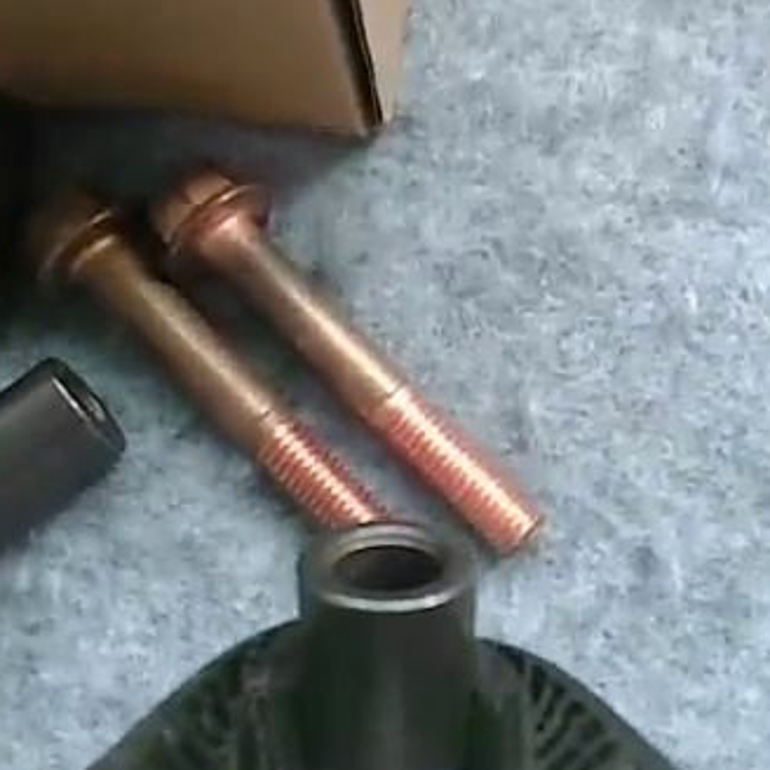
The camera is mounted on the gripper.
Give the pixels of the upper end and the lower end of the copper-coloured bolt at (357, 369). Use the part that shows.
(175, 185) and (527, 540)
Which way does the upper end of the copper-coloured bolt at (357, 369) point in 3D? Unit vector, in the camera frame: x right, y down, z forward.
[-0.69, -0.70, 0.16]
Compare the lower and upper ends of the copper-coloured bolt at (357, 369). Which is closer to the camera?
Lower.
